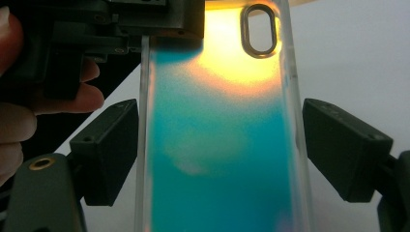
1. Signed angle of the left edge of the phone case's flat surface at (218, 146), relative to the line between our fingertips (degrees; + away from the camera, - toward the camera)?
1
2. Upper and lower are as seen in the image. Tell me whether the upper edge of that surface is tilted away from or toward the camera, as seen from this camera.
away from the camera
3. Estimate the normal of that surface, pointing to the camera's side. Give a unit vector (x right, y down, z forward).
x=-0.02, y=-0.28, z=-0.96
